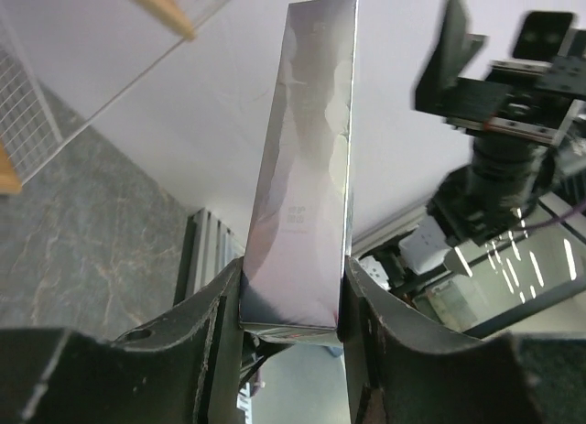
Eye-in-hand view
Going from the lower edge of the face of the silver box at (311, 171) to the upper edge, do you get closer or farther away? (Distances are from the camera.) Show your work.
Normal (right, down, forward): x=-0.15, y=-0.45, z=-0.88
Result: Farther away.
